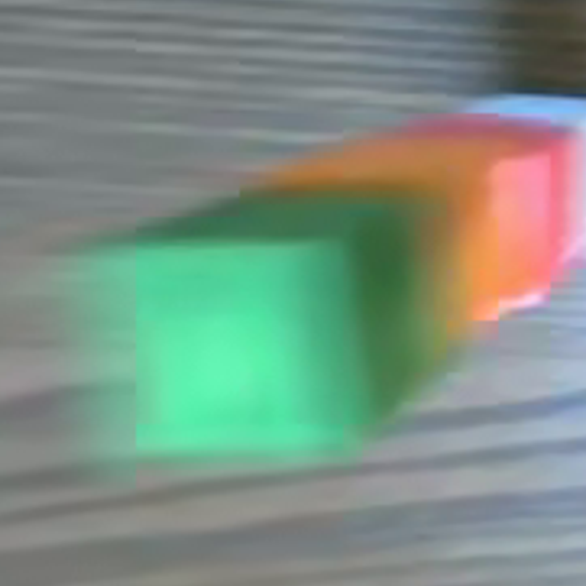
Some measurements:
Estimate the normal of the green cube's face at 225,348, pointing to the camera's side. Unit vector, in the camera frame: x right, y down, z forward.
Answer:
[-0.53, 0.25, -0.81]
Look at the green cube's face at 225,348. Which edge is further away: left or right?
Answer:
The left edge.
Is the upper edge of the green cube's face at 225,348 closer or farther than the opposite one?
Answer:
Closer.
